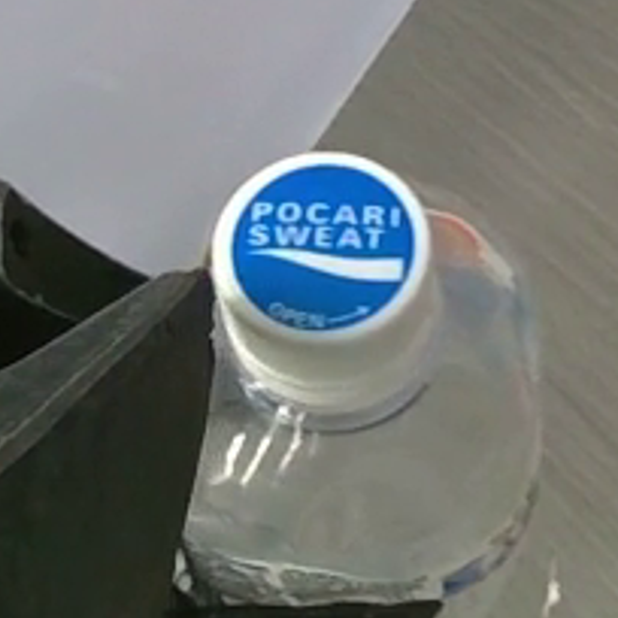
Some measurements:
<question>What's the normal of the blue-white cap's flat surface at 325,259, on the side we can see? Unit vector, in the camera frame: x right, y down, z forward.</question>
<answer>(-0.11, -0.33, -0.94)</answer>
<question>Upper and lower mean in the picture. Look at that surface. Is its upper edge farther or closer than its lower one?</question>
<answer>Farther.</answer>
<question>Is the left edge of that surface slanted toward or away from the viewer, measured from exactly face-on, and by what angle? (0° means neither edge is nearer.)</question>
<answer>Away from the viewer by 6°.</answer>
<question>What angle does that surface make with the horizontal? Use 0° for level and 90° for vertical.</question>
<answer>41°.</answer>
